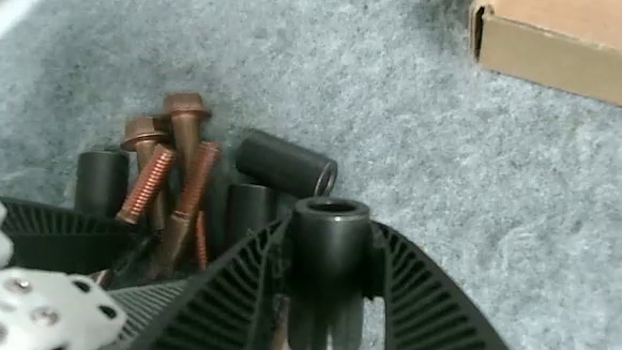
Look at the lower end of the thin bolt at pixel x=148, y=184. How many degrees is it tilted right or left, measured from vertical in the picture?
30° left

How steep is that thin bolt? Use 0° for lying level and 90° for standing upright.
5°

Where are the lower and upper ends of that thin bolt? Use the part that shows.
x=126, y=222 and x=169, y=148

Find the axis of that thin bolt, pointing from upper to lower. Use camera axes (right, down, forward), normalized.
x=-0.48, y=0.88, z=0.05

